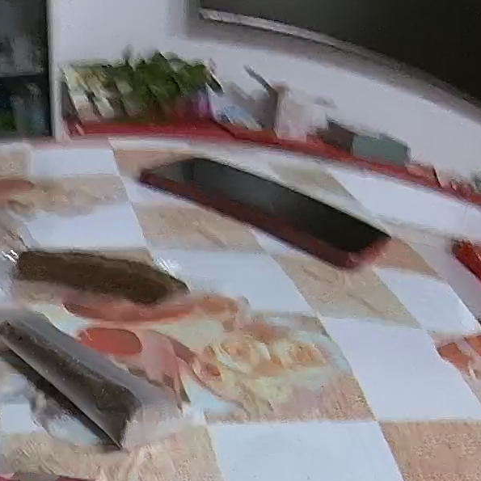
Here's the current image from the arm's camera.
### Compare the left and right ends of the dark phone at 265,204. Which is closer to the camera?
The right end.

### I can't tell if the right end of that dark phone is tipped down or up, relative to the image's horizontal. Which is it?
Down.

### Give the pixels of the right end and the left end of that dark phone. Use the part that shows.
381,259 and 144,163

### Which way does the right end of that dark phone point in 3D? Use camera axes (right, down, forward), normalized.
x=0.84, y=0.36, z=-0.42

